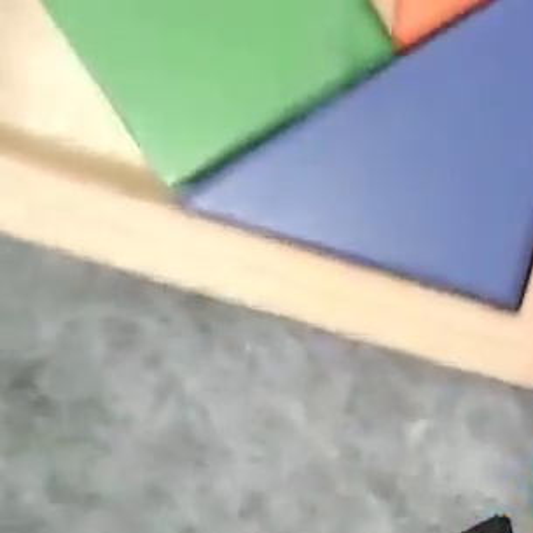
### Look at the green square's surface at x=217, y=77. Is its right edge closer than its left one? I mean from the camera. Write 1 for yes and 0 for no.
1

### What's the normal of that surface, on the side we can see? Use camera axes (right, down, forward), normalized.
x=-0.35, y=0.15, z=-0.93

